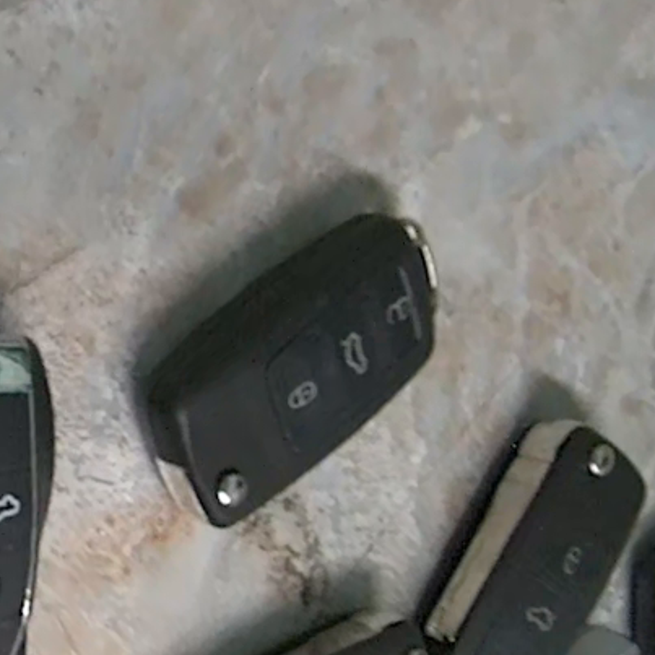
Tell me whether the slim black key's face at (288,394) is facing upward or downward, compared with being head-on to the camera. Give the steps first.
Normal (right, down, forward): x=0.67, y=0.12, z=-0.73
Result: downward
